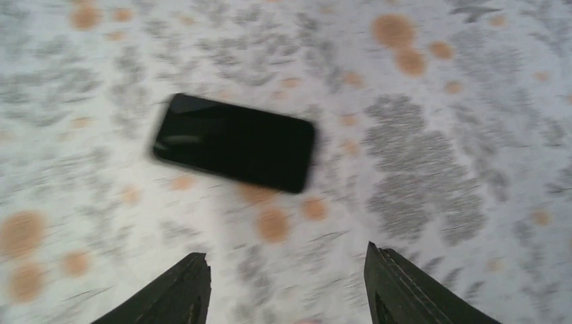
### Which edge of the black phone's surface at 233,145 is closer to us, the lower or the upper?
lower

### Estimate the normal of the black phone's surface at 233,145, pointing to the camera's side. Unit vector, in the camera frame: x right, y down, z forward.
[0.01, -0.30, -0.95]

